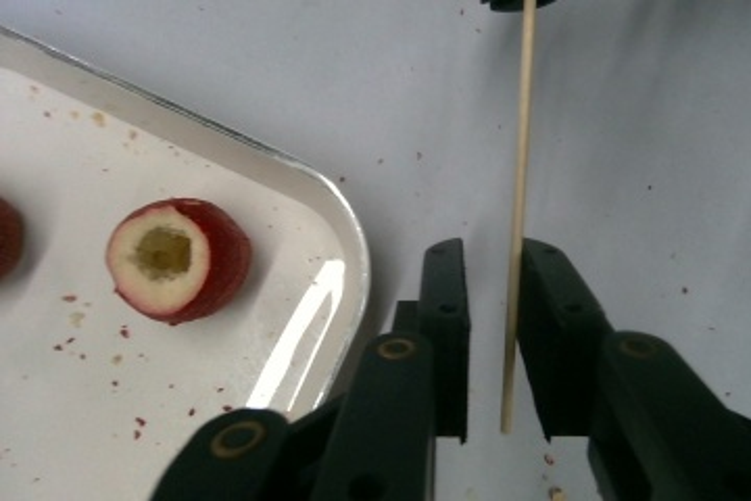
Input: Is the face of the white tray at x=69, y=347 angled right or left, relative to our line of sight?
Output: left
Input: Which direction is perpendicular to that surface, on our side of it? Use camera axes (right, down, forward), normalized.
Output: [-0.12, -0.07, -0.99]
